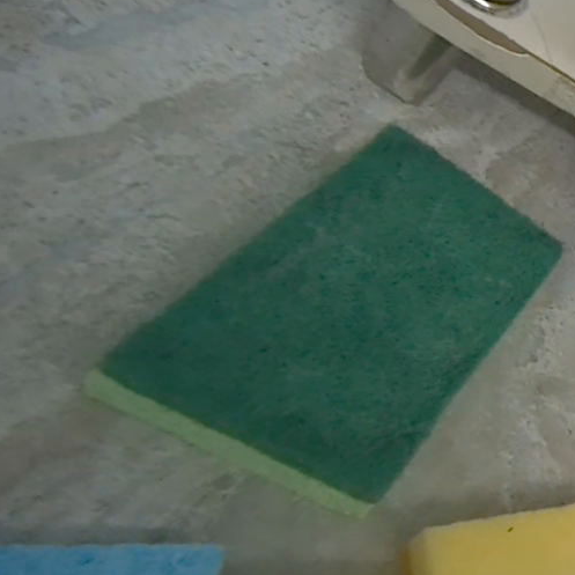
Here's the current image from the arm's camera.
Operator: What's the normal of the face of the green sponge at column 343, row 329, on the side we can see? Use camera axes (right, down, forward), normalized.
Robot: [0.30, -0.42, -0.86]
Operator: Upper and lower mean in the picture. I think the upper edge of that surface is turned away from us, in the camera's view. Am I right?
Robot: Yep.
